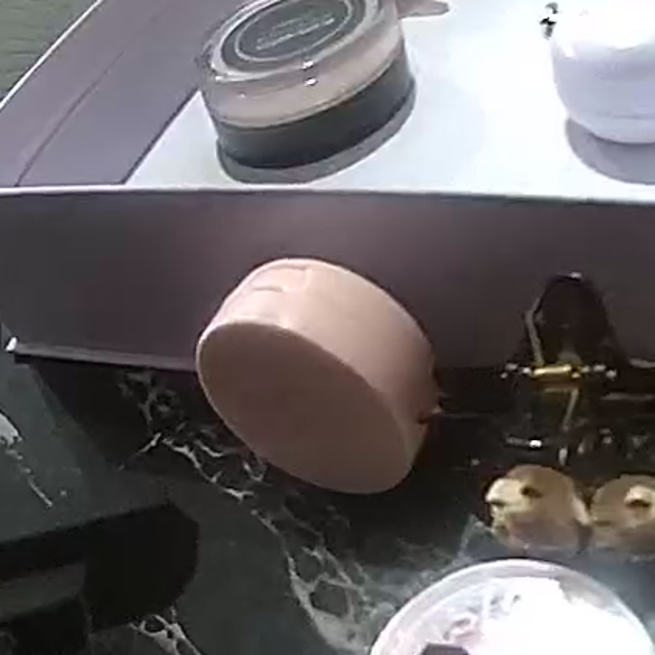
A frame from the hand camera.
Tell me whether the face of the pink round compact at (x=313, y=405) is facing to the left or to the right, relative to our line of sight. Left.
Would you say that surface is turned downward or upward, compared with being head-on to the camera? Down.
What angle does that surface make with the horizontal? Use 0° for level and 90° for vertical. 84°.
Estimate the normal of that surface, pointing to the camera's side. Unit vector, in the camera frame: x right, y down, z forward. x=-0.46, y=0.66, z=-0.59
